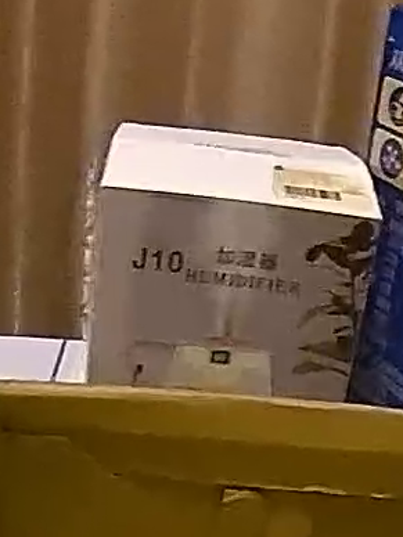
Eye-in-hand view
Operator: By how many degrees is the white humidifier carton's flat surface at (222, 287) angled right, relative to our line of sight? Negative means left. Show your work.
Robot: Normal (right, down, forward): (0.00, 0.35, -0.94)
Result: 1
